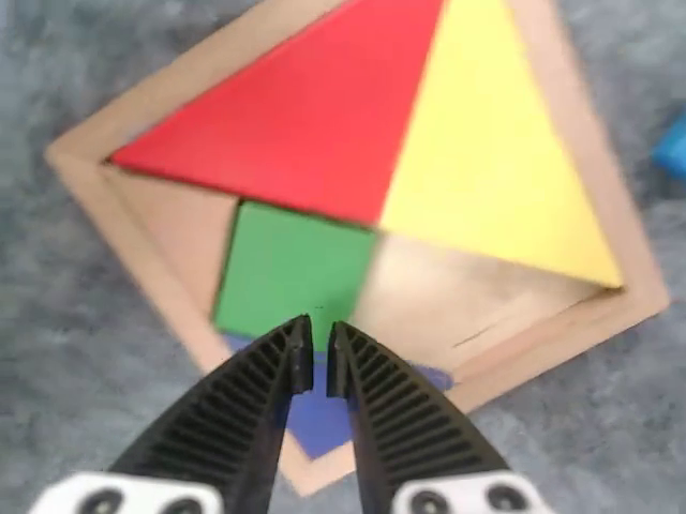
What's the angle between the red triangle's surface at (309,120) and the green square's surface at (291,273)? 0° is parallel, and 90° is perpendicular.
3°
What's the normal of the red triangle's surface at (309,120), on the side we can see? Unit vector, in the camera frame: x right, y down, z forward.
x=0.01, y=0.23, z=-0.97
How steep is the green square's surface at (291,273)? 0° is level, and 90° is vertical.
1°
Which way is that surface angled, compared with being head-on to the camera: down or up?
down
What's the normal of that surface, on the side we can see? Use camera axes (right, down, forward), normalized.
x=0.03, y=0.28, z=-0.96
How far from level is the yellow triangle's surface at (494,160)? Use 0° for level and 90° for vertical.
1°
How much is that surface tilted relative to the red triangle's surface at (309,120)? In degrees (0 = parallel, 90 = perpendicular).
1°
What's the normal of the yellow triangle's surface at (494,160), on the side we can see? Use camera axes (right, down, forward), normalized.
x=0.01, y=0.25, z=-0.97
